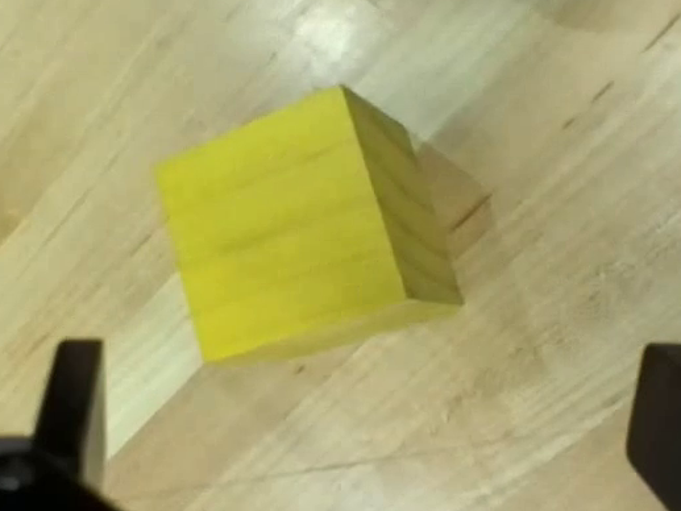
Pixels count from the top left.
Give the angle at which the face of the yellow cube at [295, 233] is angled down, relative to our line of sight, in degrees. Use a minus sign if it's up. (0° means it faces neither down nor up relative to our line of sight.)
-7

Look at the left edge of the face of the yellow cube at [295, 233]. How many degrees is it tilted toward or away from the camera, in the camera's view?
away by 23°

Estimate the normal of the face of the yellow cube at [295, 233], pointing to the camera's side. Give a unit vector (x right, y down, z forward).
(-0.34, -0.09, -0.94)

